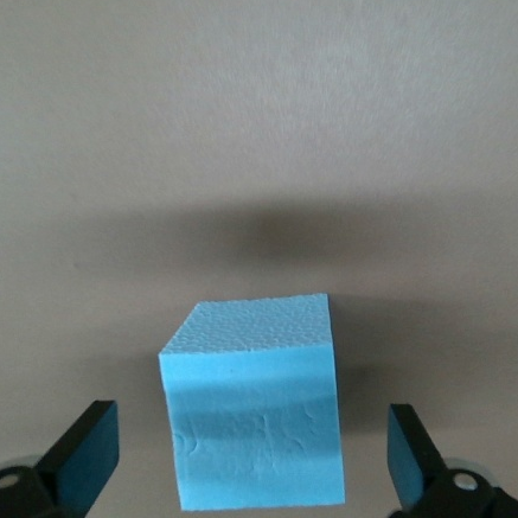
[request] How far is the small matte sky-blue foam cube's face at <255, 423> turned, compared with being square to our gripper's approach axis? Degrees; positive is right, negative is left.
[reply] -3
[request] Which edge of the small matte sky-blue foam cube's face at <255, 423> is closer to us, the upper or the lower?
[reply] upper
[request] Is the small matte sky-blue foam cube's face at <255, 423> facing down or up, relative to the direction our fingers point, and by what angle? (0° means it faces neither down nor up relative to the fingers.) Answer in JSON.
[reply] {"direction": "down", "degrees": 5}
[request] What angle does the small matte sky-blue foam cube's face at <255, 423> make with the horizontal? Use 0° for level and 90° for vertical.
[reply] 2°
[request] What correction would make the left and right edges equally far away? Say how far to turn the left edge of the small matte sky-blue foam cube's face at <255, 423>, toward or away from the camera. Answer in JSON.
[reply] {"turn": "toward", "degrees": 7}
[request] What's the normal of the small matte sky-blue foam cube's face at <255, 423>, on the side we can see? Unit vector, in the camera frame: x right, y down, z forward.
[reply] (-0.11, 0.22, -0.97)
